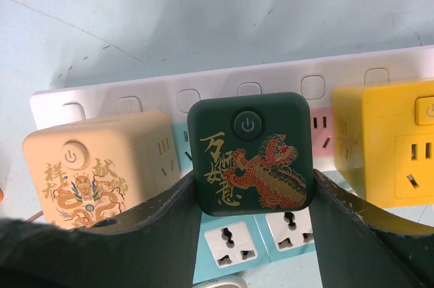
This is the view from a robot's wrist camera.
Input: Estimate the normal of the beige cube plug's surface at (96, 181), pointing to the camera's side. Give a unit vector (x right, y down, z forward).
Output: (-0.19, 0.22, -0.96)
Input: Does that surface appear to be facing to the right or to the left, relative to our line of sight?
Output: Left.
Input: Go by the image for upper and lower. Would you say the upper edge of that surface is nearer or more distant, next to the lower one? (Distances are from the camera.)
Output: Nearer.
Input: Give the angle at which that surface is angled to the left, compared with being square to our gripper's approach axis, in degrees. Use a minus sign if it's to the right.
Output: 3
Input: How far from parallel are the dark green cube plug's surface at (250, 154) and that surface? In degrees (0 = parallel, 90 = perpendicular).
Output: 6°.
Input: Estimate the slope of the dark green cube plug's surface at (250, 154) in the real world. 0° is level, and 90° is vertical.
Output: 5°.
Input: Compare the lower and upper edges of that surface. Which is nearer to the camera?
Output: Upper.
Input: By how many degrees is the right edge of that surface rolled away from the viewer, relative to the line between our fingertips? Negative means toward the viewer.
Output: -2
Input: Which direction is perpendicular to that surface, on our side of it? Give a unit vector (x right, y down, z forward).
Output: (-0.19, 0.12, -0.97)
